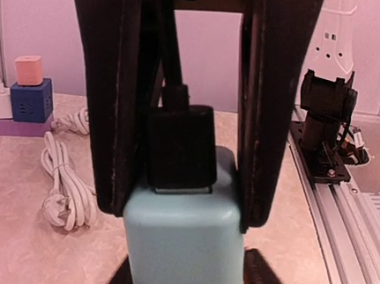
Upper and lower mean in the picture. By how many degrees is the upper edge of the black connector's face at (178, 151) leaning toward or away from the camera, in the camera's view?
11° toward the camera
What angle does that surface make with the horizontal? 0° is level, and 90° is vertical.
69°
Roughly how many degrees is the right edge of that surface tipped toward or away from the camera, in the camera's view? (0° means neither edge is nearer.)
1° away from the camera
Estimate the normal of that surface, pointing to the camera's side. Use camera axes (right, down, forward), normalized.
x=0.06, y=0.16, z=-0.99
